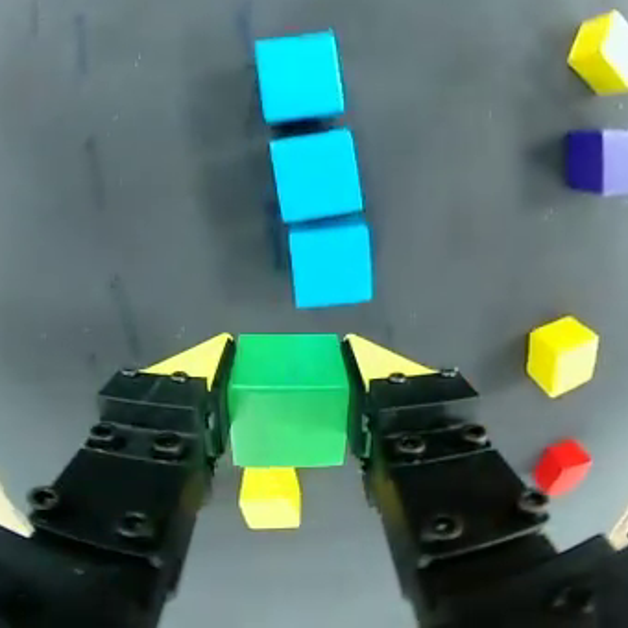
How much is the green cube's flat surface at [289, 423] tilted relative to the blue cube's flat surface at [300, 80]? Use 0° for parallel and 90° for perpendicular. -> 5°
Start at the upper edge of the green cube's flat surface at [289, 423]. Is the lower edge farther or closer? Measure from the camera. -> farther
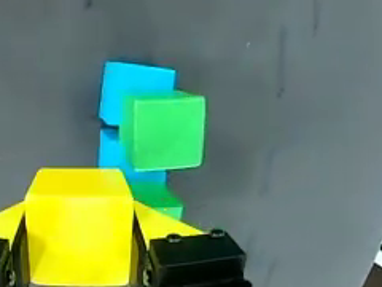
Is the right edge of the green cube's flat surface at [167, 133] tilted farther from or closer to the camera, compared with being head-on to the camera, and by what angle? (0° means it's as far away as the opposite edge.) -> farther from the camera by 19°
